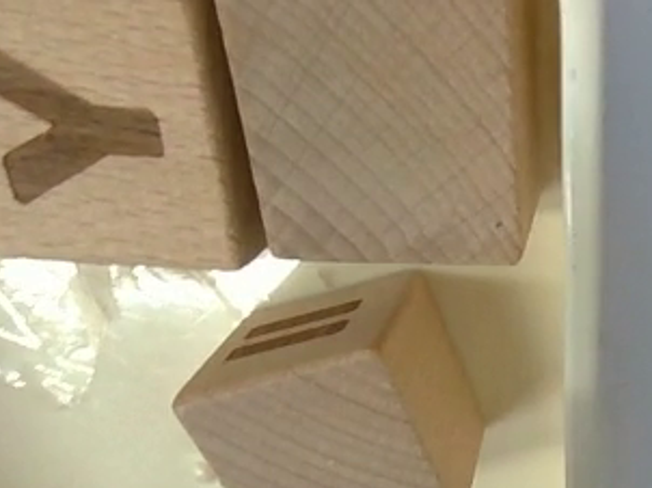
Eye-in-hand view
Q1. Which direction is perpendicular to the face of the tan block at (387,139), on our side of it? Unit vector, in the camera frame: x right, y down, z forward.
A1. [-0.32, 0.26, -0.91]

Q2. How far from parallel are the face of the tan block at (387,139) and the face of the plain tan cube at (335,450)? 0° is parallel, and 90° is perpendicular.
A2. 6°

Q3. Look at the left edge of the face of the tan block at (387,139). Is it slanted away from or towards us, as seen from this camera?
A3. Away from us

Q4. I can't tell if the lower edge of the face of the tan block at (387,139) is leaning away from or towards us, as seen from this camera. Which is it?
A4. Away from us

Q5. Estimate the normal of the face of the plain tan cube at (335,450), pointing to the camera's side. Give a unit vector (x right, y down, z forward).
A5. [-0.27, 0.34, -0.90]

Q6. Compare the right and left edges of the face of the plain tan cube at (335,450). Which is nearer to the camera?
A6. The right edge

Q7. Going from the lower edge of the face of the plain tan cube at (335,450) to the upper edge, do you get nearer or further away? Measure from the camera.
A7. Nearer

